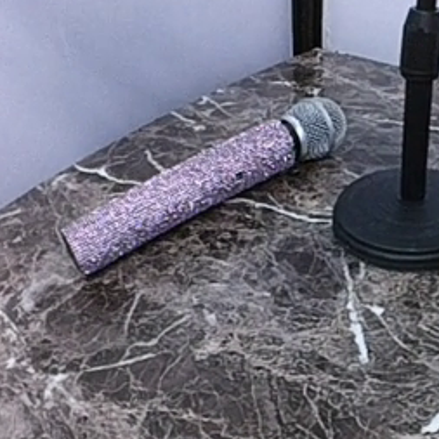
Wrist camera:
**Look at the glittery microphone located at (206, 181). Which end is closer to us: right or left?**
the left end

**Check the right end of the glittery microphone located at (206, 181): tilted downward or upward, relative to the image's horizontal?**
upward

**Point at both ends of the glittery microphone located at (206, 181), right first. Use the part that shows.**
(343, 114) and (73, 258)

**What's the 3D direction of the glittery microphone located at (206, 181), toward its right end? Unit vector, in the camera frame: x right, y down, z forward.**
[0.83, -0.45, 0.34]

